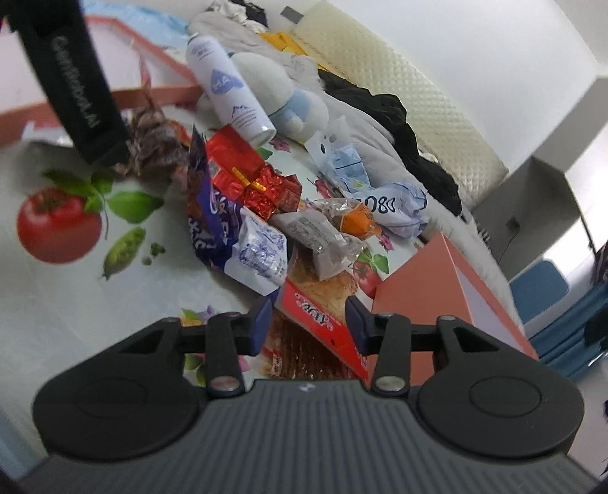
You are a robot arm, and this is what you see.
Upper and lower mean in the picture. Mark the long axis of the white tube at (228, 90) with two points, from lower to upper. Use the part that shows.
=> (262, 144) and (193, 37)
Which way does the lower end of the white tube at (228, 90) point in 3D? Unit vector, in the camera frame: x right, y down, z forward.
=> [0.53, 0.84, 0.08]
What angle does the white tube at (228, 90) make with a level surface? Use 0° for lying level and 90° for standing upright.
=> 12°
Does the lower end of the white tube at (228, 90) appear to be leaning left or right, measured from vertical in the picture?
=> right
